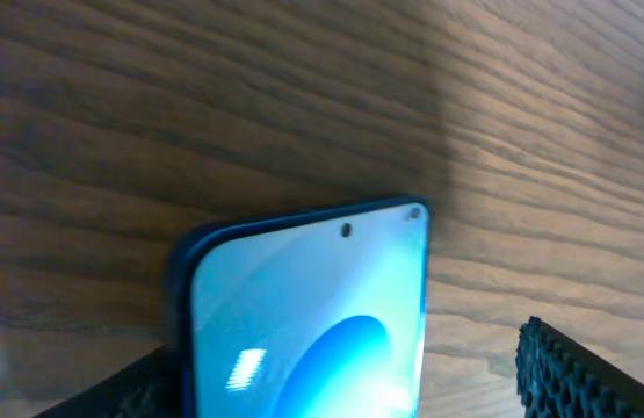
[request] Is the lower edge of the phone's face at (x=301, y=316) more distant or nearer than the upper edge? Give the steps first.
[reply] Normal (right, down, forward): x=0.50, y=0.15, z=-0.85
Result: More distant.
